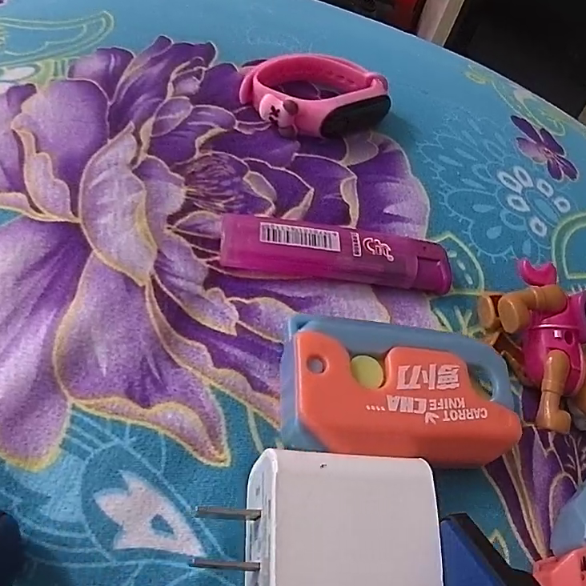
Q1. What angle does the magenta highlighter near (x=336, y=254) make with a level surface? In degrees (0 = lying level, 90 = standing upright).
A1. 2°

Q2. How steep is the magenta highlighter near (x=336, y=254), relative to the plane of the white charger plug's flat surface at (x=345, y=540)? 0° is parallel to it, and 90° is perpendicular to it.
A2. 3°

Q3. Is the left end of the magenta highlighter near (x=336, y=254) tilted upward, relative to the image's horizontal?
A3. Yes

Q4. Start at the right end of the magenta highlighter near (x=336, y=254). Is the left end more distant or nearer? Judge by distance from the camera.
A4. Nearer

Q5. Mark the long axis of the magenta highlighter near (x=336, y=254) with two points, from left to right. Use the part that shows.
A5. (x=220, y=238) and (x=452, y=275)

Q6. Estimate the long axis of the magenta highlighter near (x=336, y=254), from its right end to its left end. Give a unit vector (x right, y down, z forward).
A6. x=-0.98, y=-0.12, z=-0.18

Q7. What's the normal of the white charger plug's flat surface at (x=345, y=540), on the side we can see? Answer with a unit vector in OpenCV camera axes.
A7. x=0.26, y=-0.59, z=-0.76

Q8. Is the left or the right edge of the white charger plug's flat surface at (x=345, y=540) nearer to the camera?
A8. The left edge

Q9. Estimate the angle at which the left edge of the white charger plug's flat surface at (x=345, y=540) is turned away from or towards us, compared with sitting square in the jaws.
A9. 7° towards us

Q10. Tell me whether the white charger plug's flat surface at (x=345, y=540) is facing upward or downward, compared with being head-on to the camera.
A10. Upward

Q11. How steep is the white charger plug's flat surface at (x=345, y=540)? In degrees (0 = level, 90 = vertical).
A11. 3°

